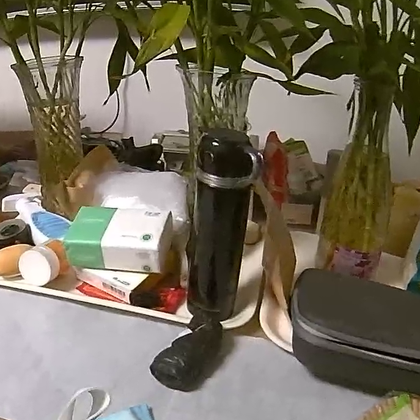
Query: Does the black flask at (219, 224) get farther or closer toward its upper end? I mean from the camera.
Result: closer
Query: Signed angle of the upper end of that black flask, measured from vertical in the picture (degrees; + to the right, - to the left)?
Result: 7
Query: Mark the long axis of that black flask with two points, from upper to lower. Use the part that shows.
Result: (228, 129) and (206, 320)
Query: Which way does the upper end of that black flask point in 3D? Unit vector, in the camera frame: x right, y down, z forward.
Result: (0.11, -0.88, -0.46)
